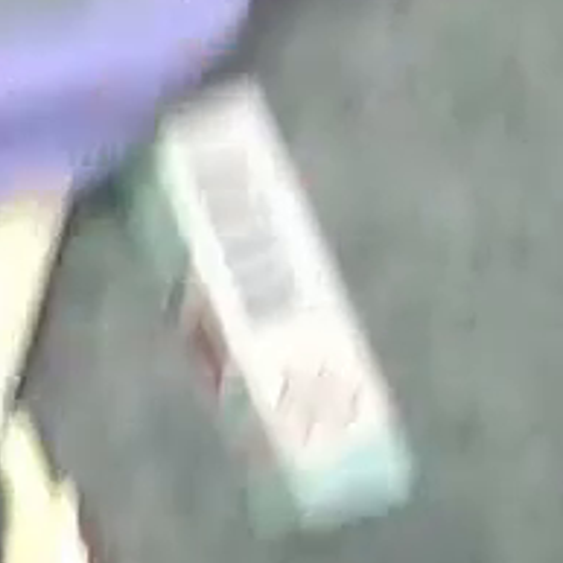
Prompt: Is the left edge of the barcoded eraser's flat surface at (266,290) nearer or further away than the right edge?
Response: Nearer.

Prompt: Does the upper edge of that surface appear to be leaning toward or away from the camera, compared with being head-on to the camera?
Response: Away from the camera.

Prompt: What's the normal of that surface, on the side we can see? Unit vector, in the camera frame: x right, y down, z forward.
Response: [0.36, -0.33, -0.87]

